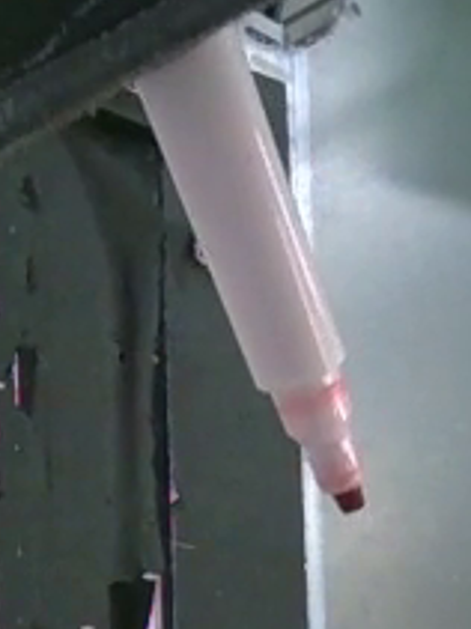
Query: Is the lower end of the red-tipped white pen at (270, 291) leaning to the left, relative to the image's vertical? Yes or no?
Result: no
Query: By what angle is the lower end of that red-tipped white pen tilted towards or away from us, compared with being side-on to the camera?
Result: away by 17°
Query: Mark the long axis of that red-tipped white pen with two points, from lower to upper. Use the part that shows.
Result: (354, 510) and (177, 47)
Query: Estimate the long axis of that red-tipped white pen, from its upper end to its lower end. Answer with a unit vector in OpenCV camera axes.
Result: x=0.36, y=0.88, z=0.30
